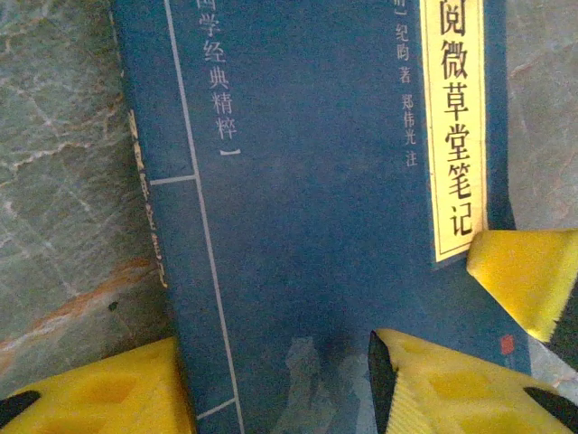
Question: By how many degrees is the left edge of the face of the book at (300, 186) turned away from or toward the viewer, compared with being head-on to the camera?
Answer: Toward the viewer by 34°.

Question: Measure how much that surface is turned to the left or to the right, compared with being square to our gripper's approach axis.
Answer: To the right by 35°.

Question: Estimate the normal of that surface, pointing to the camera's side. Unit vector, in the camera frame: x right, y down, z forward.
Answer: x=0.53, y=0.06, z=-0.85

